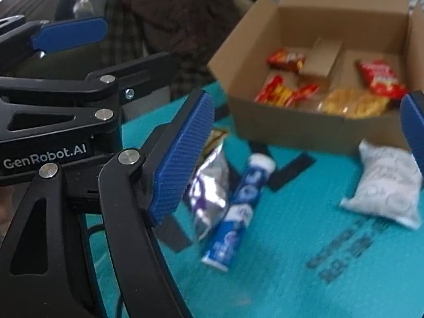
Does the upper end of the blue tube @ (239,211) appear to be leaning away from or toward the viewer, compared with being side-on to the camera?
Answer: away from the viewer
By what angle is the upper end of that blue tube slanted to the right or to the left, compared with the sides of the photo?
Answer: 26 degrees to the right
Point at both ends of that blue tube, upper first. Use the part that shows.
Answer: (267,154) and (211,268)
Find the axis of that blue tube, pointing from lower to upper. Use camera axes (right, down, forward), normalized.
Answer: [0.47, -0.78, 0.41]
